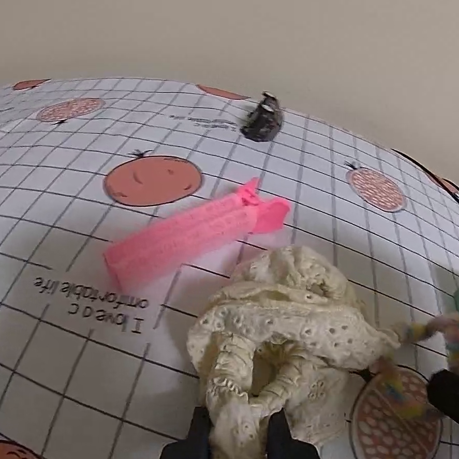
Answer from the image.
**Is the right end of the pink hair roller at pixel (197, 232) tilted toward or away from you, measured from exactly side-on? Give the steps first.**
Ends: right (286, 195); left (112, 275)
Axis, left to right (right, down, forward): [0.78, -0.36, 0.51]
Result: Away

